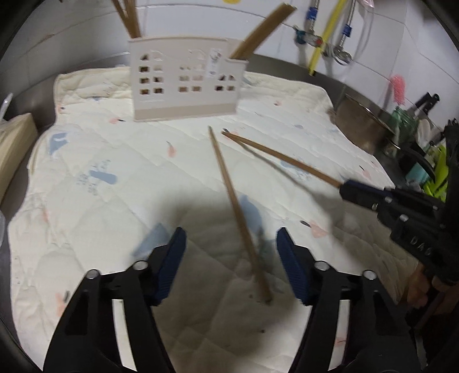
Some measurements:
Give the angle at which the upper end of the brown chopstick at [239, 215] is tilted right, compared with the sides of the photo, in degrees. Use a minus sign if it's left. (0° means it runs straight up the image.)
-19
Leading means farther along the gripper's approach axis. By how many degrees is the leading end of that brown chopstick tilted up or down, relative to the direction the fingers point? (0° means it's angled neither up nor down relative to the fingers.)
36° up.
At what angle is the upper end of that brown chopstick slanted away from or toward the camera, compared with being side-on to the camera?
37° away.
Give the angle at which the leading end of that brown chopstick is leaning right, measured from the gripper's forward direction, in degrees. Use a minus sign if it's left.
-18
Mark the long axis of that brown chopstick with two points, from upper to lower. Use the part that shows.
[209, 126] and [268, 302]
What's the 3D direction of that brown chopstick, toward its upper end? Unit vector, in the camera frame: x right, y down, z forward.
x=-0.26, y=-0.76, z=0.60
